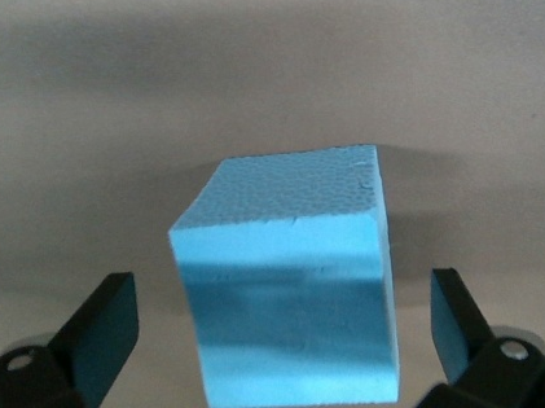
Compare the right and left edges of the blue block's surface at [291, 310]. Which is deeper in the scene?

left

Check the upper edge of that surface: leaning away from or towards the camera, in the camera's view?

towards

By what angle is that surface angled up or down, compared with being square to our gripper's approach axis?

down by 7 degrees

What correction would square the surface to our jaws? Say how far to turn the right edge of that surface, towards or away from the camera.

turn it away from the camera by 6 degrees

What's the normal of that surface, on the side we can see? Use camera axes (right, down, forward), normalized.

x=-0.17, y=0.42, z=-0.89

